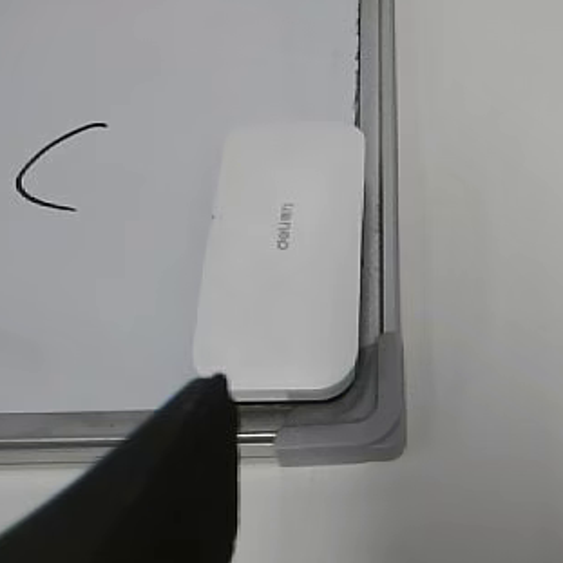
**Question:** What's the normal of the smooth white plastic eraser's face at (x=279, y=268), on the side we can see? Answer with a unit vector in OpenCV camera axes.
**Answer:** [-0.15, -0.58, -0.80]

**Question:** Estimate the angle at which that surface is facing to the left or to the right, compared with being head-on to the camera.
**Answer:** left by 11 degrees

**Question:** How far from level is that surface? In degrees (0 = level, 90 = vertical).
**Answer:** 4 degrees

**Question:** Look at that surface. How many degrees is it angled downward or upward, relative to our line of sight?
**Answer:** up by 37 degrees

